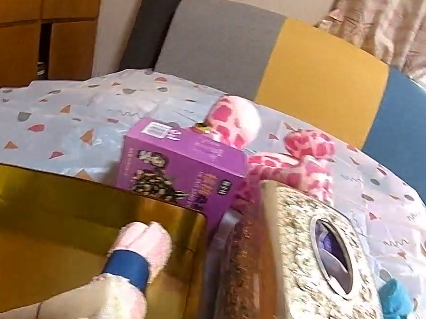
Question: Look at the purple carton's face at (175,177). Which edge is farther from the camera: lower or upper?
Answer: the lower edge

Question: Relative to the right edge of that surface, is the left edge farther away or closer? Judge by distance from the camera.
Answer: farther away

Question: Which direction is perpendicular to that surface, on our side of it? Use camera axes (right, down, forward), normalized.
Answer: (-0.12, 0.35, -0.93)

